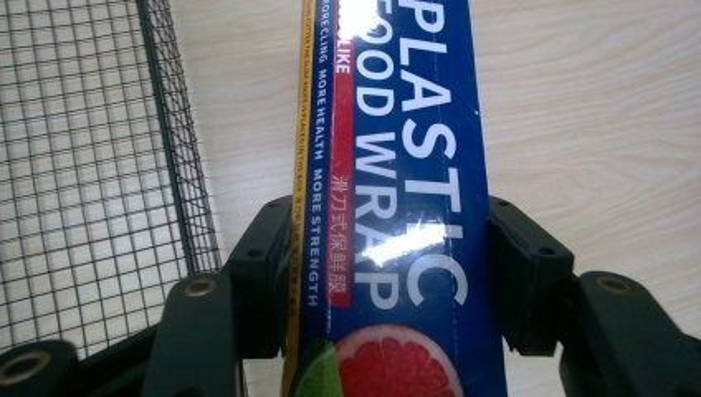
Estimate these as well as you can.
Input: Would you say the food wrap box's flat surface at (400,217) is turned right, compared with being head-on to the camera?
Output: yes
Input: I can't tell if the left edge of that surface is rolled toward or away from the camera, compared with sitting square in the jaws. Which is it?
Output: toward
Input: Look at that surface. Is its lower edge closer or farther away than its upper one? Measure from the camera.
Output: closer
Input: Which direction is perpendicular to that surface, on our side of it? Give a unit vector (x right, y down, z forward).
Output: x=0.21, y=-0.29, z=-0.94
